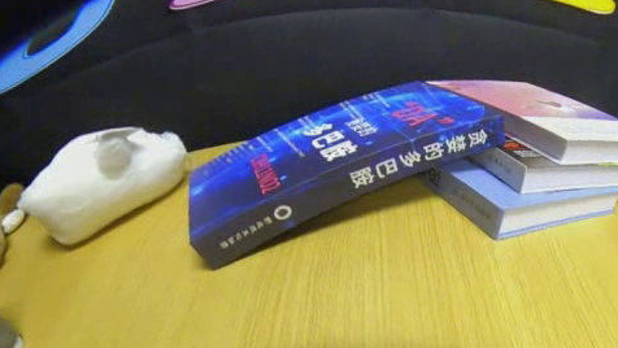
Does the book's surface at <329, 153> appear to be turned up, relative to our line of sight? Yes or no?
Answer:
yes
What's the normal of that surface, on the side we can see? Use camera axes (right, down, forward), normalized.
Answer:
(-0.37, -0.80, -0.47)
